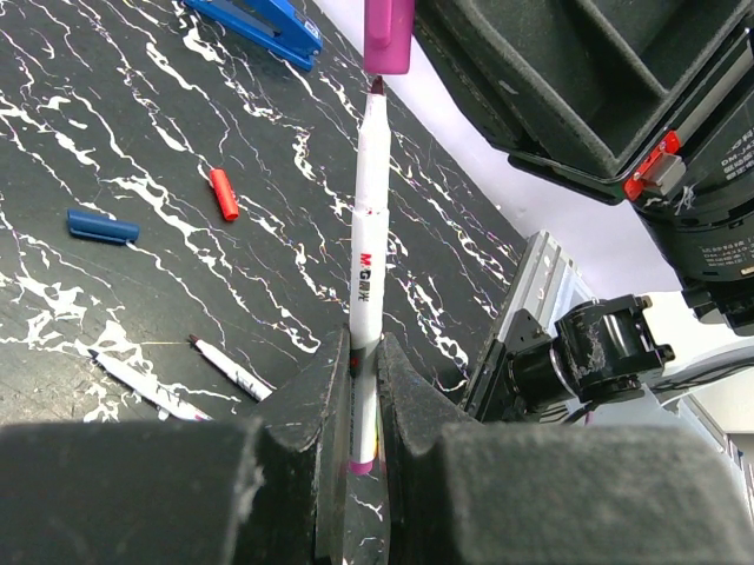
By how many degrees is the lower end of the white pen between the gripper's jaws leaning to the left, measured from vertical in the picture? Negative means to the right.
2

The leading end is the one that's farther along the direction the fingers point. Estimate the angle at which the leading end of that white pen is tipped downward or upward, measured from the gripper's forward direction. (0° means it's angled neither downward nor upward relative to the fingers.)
67 deg up

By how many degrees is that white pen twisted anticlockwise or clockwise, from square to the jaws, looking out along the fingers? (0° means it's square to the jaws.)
2 deg clockwise

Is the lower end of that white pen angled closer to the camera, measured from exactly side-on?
No

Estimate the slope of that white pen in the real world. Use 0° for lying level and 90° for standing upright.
46 deg

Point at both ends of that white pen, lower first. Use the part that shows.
(359, 473) and (376, 76)

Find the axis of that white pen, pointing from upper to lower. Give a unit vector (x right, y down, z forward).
x=-0.05, y=0.89, z=0.45

